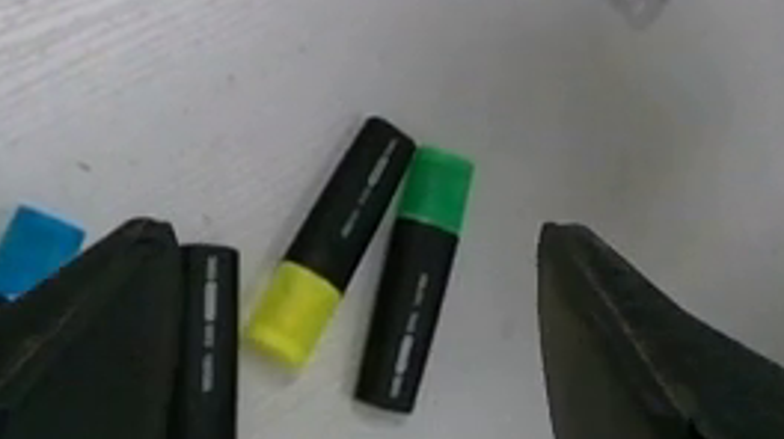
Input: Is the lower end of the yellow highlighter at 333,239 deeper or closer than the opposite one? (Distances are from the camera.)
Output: Closer.
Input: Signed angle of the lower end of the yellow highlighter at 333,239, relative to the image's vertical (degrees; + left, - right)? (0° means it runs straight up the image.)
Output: 29
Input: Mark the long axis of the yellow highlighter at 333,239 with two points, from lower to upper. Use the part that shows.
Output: 269,355 and 396,126
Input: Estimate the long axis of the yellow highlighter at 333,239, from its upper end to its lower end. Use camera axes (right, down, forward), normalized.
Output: x=-0.43, y=0.81, z=-0.40
